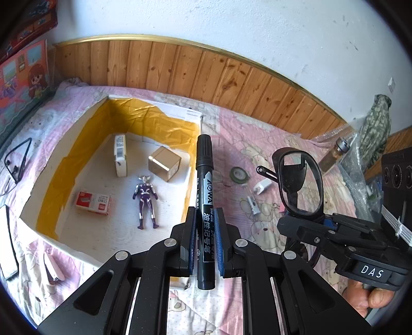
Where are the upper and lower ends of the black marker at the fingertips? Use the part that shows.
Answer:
203,134 and 206,289
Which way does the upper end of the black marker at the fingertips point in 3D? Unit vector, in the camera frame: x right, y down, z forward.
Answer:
[-0.02, -0.90, 0.44]
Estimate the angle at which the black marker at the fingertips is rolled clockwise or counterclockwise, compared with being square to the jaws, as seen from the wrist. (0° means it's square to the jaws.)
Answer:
counterclockwise by 1°
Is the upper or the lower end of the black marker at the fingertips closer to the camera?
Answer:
lower
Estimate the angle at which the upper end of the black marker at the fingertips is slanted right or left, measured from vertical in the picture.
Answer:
left by 1°
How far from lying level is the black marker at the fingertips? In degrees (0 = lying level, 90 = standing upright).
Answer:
13°
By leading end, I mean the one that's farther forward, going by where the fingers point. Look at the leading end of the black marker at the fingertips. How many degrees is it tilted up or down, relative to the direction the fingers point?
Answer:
up by 50°
